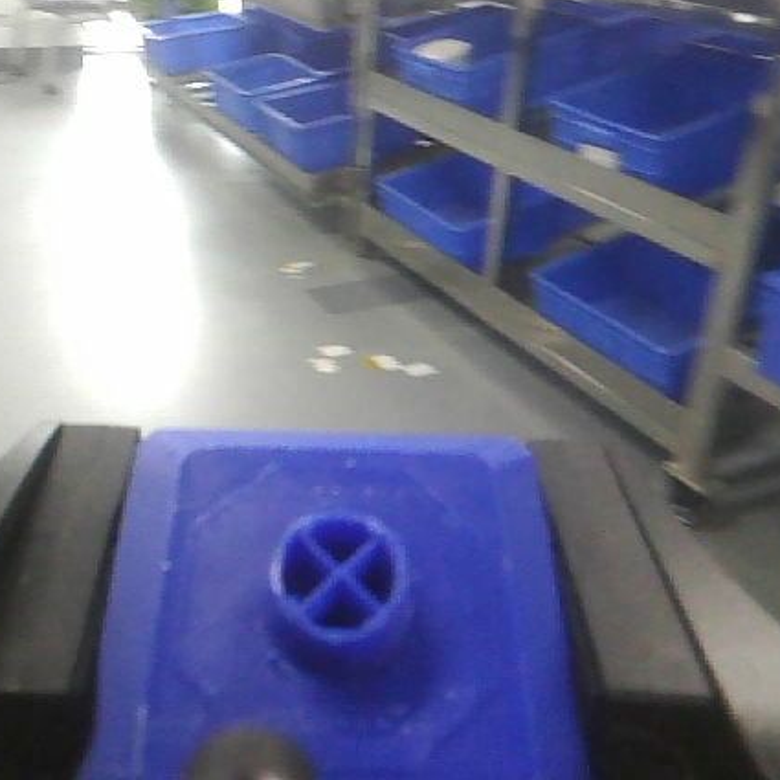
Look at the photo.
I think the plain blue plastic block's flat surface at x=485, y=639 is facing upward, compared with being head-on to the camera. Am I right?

Yes

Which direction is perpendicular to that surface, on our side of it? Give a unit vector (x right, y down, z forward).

x=0.09, y=-0.70, z=-0.71

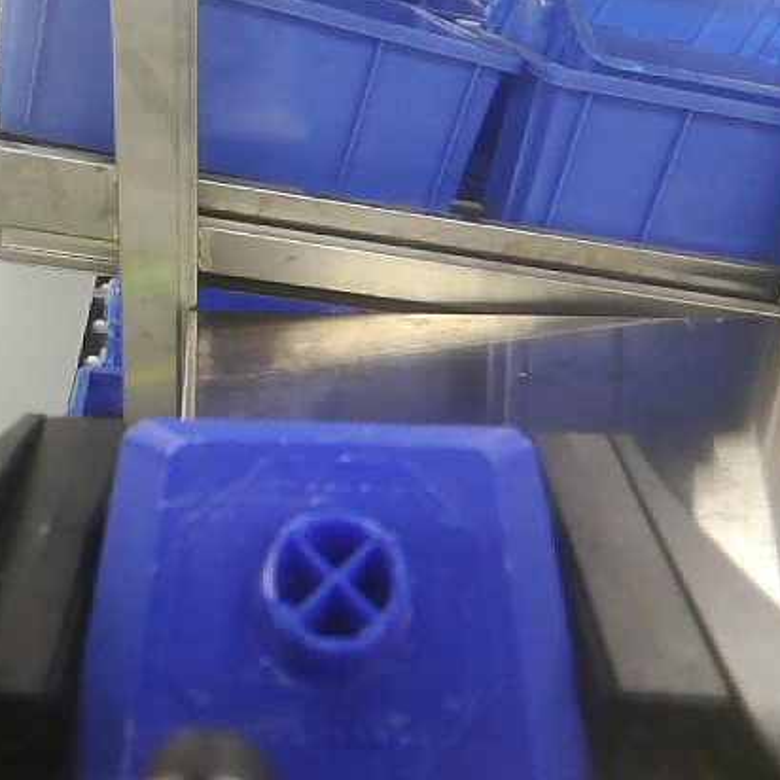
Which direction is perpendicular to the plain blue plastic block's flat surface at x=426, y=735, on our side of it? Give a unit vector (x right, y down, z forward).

x=0.14, y=-0.50, z=-0.85

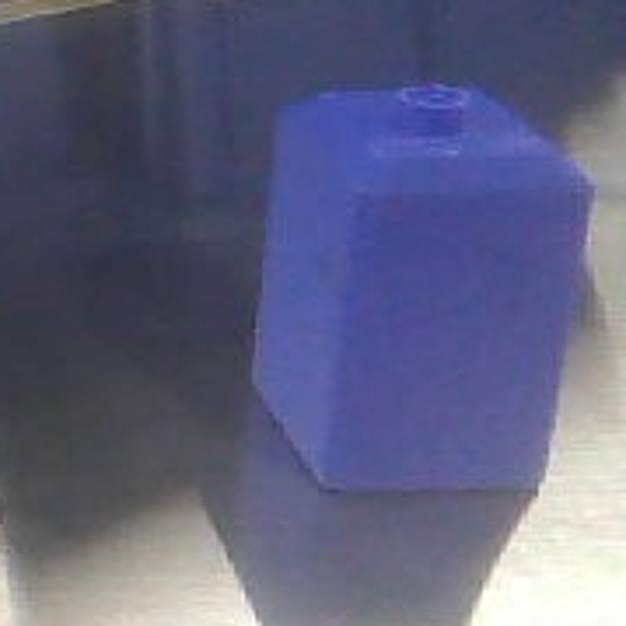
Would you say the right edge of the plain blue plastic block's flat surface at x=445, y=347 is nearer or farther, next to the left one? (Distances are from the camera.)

Farther

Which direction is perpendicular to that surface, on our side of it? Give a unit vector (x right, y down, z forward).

x=0.32, y=0.46, z=-0.83

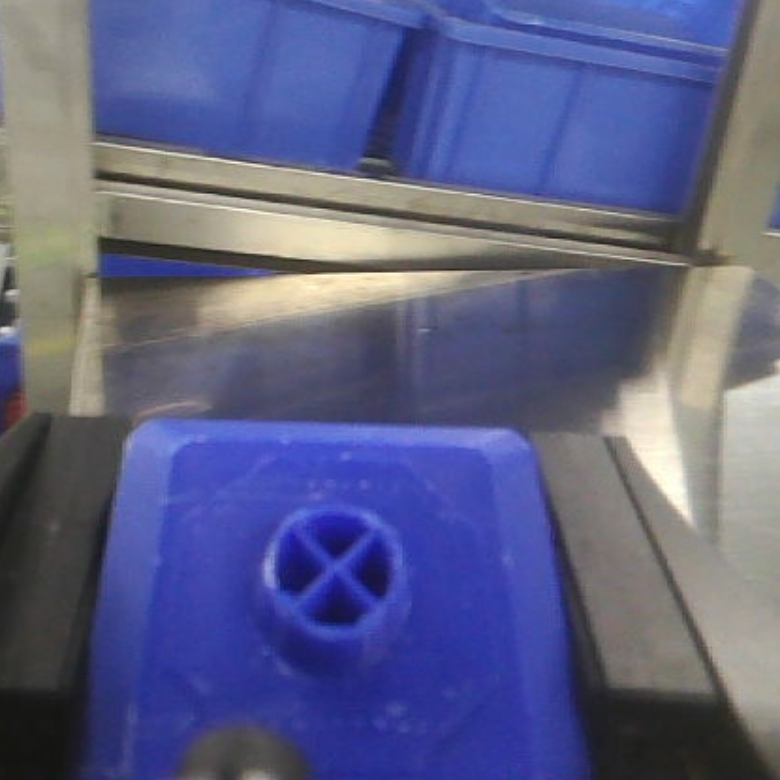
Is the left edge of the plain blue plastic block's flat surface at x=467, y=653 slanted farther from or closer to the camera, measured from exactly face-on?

Closer to the camera

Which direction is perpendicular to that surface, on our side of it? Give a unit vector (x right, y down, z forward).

x=0.15, y=-0.61, z=-0.78

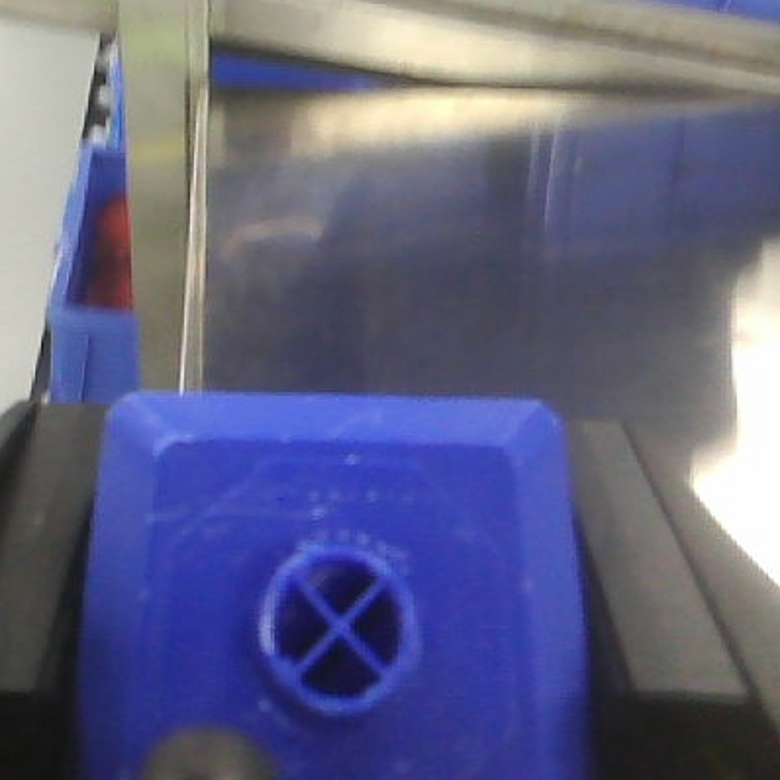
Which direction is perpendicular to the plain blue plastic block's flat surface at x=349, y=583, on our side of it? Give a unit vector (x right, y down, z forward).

x=0.14, y=-0.24, z=-0.96

